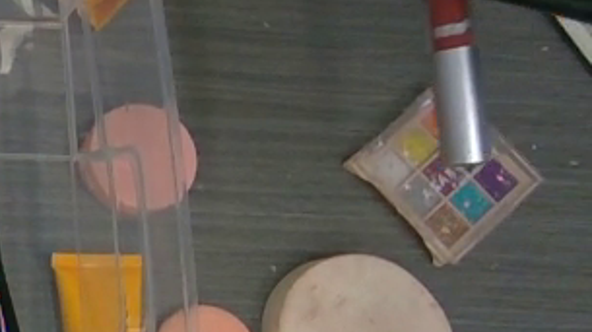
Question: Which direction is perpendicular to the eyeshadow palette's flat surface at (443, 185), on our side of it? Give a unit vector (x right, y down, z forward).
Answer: x=0.55, y=-0.25, z=-0.80

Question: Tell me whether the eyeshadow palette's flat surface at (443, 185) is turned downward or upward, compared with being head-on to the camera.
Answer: upward

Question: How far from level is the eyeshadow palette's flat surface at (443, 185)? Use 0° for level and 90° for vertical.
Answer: 0°

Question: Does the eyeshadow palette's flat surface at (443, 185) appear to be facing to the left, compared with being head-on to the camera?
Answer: no

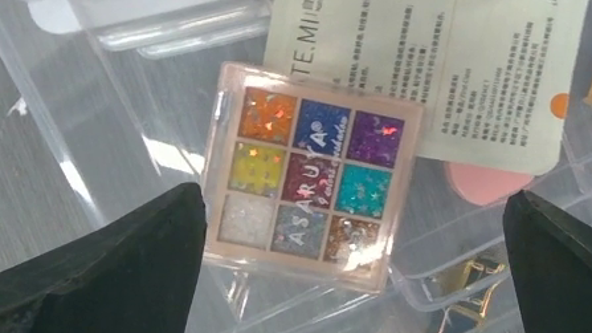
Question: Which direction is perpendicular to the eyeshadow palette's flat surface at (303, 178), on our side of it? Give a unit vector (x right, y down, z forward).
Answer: x=-0.05, y=0.21, z=-0.98

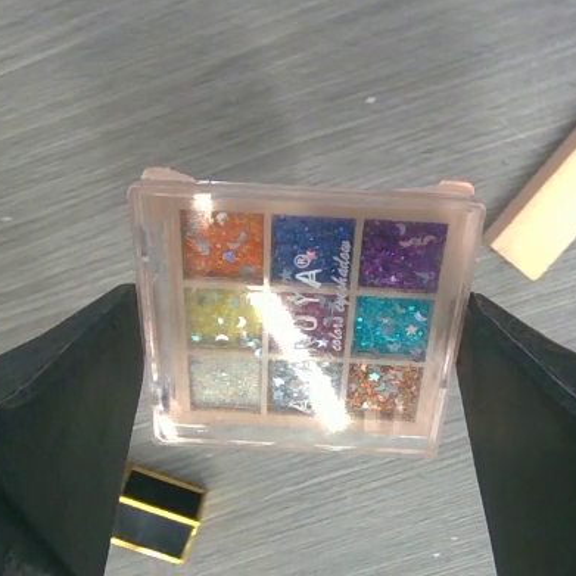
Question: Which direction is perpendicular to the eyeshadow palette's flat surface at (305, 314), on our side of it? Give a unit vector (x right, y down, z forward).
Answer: x=-0.05, y=0.53, z=-0.85

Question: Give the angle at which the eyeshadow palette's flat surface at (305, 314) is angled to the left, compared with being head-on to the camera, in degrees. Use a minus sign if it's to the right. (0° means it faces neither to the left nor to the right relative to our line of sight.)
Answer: 2

